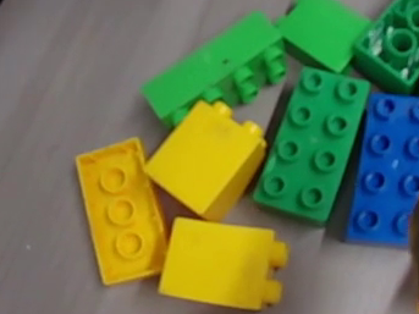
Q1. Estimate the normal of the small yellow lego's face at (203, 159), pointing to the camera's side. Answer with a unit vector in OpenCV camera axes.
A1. (-0.19, -0.30, -0.93)

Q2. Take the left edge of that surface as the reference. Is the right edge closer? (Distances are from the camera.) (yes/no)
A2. yes

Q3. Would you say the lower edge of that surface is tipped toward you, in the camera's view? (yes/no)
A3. yes

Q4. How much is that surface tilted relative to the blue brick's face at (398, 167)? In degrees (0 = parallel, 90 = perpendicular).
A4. 1°

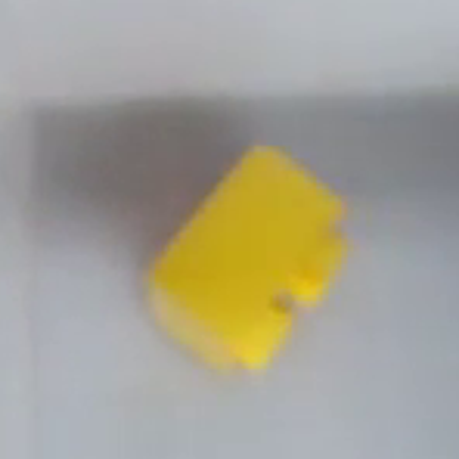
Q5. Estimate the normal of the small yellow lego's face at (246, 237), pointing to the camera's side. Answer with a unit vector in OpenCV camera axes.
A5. (0.02, -0.24, -0.97)

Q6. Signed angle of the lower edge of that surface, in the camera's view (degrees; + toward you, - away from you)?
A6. 14

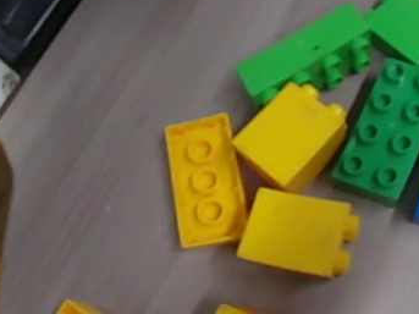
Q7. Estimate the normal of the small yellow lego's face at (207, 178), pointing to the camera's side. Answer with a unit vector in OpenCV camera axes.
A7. (-0.26, -0.32, -0.91)

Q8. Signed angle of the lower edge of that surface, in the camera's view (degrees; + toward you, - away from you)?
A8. 17

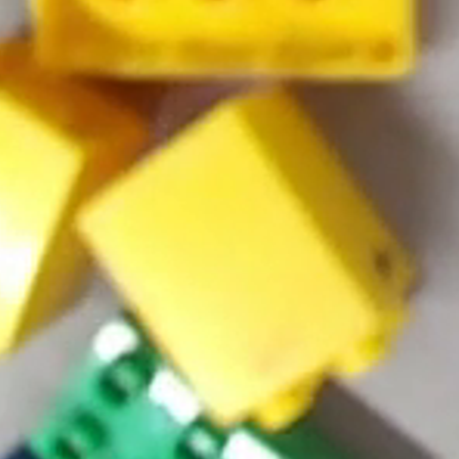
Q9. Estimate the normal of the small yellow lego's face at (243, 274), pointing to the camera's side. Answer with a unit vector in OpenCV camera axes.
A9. (-0.28, 0.21, -0.94)

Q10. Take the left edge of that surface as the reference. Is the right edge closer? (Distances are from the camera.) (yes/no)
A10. yes

